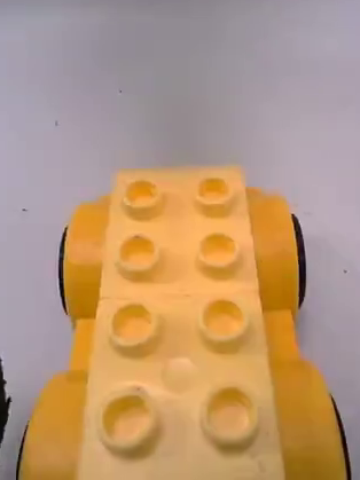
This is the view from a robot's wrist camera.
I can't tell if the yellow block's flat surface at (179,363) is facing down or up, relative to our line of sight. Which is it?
up
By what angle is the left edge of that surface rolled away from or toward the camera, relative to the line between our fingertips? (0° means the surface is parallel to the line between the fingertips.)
toward by 3°
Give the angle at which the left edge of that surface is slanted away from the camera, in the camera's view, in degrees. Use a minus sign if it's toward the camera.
2
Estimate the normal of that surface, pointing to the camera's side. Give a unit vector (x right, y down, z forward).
[-0.02, -0.61, -0.79]
